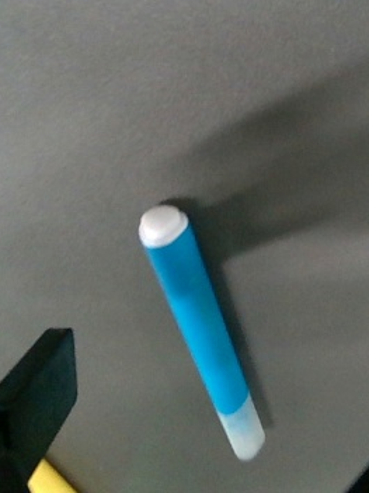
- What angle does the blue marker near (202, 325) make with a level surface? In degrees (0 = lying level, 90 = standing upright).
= 2 degrees
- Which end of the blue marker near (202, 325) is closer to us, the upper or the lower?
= Upper
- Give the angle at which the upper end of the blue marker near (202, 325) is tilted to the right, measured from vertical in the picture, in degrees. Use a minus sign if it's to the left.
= -22
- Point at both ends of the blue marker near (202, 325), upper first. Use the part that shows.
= (154, 207) and (255, 456)
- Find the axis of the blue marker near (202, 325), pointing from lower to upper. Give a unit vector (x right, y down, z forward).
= [-0.27, -0.69, -0.67]
